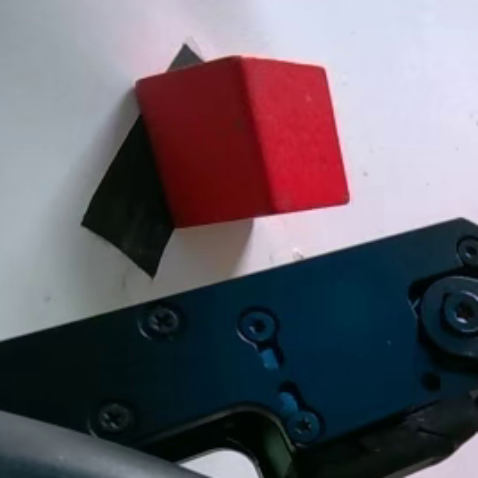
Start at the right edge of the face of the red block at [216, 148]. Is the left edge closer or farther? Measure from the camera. farther
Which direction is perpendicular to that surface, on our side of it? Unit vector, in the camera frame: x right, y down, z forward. (-0.69, 0.19, -0.70)
